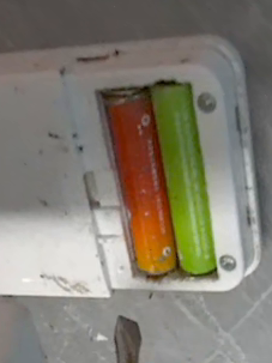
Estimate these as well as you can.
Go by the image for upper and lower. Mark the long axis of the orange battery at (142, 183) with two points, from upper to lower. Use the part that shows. (125, 86) and (159, 276)
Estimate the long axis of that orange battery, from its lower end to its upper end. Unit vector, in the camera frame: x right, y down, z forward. x=-0.18, y=-0.93, z=-0.31
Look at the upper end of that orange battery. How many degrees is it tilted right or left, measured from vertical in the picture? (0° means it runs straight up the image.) Left by 10 degrees
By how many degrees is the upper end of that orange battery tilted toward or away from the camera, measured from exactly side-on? Toward the camera by 18 degrees
